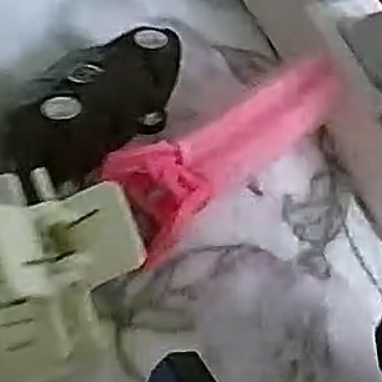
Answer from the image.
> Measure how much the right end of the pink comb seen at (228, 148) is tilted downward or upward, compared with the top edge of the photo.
33 degrees upward
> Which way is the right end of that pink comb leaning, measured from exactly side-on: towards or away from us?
away from us
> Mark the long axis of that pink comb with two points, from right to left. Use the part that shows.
(338, 75) and (115, 218)
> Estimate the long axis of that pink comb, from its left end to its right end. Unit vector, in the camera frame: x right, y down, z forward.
(0.67, -0.42, 0.62)
